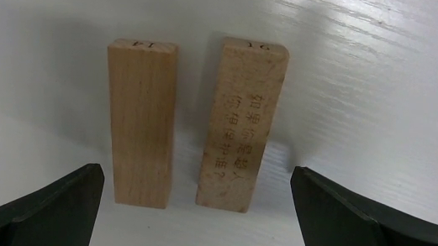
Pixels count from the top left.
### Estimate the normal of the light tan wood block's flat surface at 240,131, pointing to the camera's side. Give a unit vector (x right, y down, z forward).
[-0.04, 0.46, -0.89]

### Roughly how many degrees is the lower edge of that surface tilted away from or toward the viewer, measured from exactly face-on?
Away from the viewer by 29°.

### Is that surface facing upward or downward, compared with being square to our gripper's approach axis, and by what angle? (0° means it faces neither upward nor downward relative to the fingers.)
Upward by 21°.

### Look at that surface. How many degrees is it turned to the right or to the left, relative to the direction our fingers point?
To the left by 6°.

